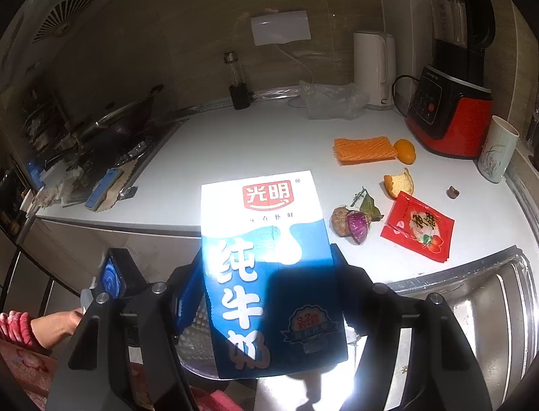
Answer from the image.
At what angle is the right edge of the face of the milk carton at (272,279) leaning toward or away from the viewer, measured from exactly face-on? toward the viewer by 1 degree
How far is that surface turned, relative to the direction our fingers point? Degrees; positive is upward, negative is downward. 43
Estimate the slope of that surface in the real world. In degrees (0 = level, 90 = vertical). 19 degrees
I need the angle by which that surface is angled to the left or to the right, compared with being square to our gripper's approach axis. to the left by 2 degrees
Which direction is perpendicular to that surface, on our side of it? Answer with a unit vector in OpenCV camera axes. (-0.03, -0.42, -0.91)
